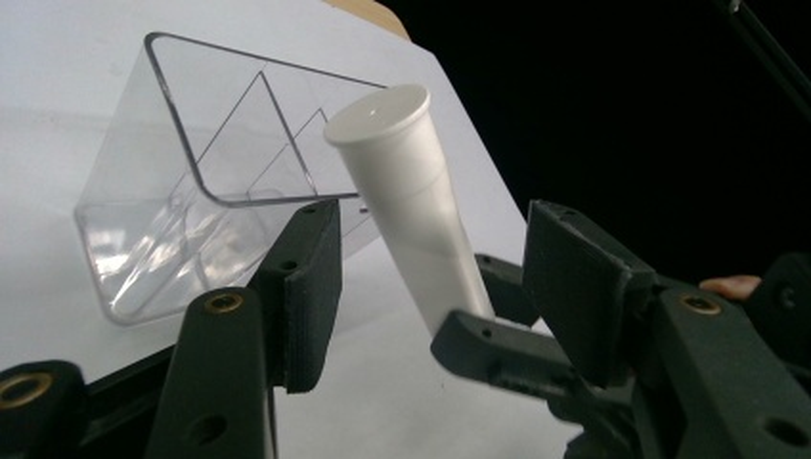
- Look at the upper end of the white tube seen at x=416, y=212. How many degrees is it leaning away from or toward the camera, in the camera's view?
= 41 degrees toward
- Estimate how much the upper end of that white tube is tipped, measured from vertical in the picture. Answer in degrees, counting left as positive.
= 24
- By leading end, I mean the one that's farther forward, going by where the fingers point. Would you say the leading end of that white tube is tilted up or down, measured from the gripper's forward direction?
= down
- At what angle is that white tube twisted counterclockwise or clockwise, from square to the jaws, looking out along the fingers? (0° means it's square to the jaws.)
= 21 degrees counterclockwise
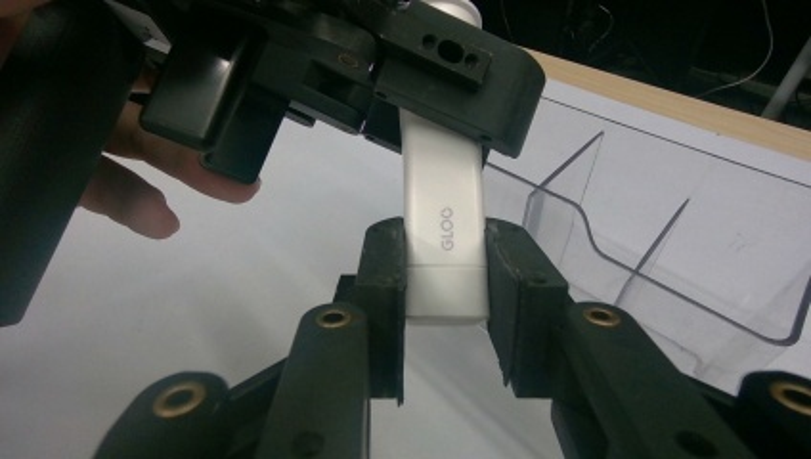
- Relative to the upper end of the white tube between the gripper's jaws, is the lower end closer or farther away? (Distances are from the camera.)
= closer
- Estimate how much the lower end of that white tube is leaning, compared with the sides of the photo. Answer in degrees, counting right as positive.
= 3
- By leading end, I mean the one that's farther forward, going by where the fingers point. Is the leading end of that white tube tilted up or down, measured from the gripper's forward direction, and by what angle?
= 59 degrees up
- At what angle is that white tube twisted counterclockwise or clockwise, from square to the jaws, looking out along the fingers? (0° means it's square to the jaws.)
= 2 degrees counterclockwise
